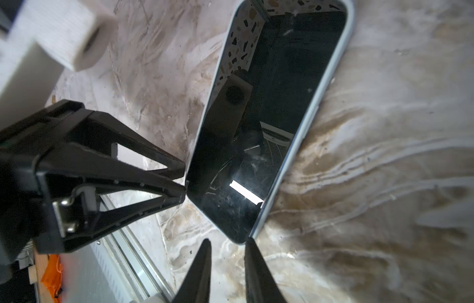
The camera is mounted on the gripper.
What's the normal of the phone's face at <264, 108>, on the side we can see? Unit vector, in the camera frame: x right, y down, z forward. [-0.50, 0.02, -0.87]
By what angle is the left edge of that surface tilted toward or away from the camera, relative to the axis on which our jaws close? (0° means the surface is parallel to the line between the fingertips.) 33° away from the camera
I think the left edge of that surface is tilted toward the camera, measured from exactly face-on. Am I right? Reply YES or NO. NO
